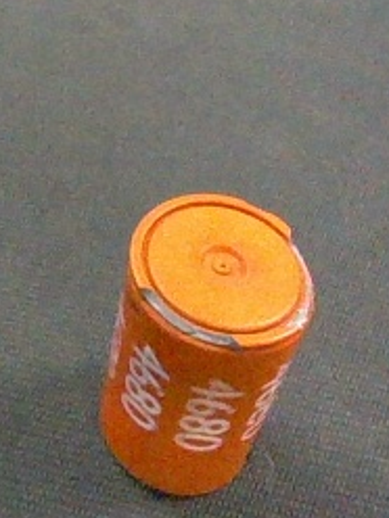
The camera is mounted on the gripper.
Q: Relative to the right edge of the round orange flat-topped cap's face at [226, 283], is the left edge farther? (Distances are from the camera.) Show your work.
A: Normal (right, down, forward): [0.19, -0.60, -0.78]
Result: nope
